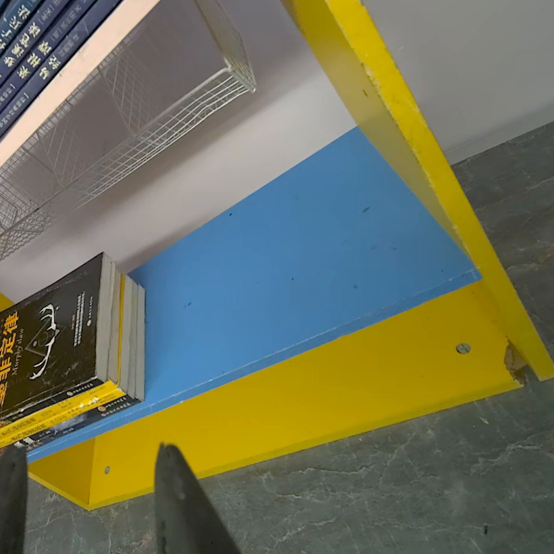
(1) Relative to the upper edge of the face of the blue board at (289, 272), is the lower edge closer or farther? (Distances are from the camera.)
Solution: closer
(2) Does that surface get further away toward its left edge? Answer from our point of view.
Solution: yes
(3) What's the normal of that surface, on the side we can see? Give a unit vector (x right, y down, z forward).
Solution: x=-0.47, y=-0.55, z=-0.69
